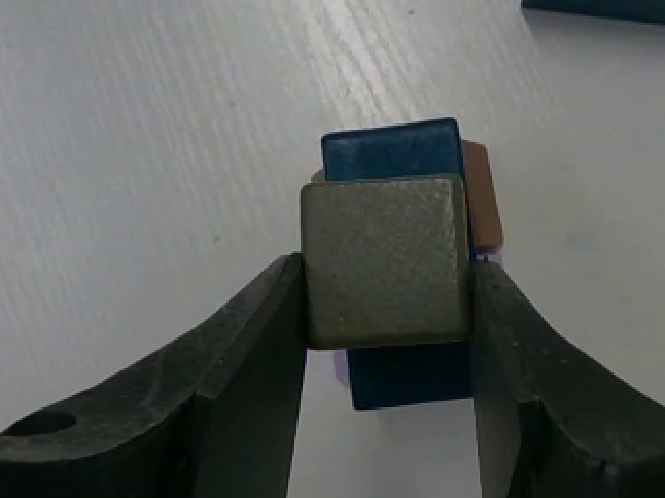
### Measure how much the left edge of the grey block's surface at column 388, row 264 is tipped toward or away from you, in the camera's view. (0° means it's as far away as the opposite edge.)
6° away

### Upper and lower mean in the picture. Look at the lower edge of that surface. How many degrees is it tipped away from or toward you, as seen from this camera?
6° toward

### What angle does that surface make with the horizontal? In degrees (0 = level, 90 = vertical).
6°

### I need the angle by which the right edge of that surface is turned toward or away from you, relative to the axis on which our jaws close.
3° toward

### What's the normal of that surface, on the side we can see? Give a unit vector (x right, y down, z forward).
(-0.17, -0.12, -0.98)

